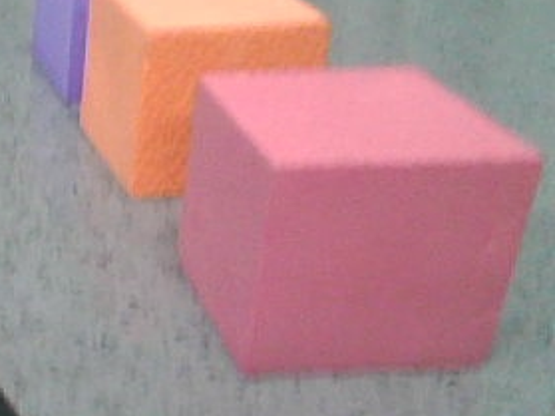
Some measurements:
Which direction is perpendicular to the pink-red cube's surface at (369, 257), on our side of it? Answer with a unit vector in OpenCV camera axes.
(0.31, 0.47, -0.82)

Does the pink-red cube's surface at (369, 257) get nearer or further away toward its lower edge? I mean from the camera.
Further away

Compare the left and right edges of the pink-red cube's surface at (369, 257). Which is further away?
The right edge

